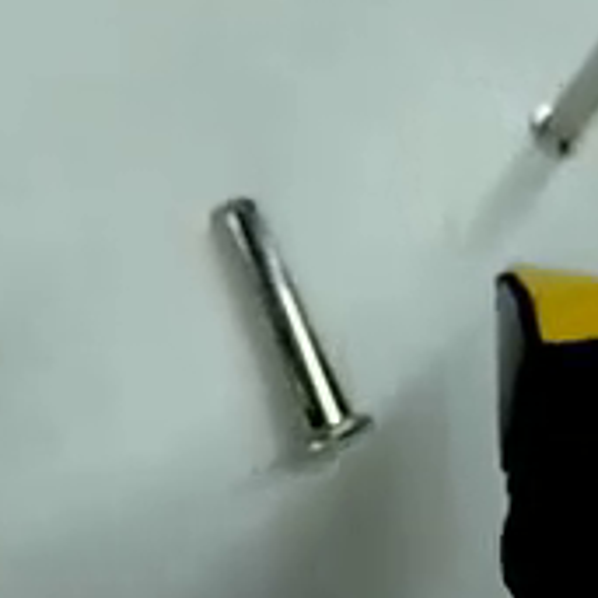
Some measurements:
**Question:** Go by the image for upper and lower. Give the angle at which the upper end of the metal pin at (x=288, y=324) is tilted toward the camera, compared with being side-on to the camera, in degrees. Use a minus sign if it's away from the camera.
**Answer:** -15

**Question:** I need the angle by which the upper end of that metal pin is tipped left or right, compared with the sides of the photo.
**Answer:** left by 23 degrees

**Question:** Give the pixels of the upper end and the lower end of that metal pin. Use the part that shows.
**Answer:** (x=235, y=198) and (x=341, y=448)

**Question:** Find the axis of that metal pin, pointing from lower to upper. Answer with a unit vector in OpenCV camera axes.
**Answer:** x=-0.38, y=-0.88, z=0.27

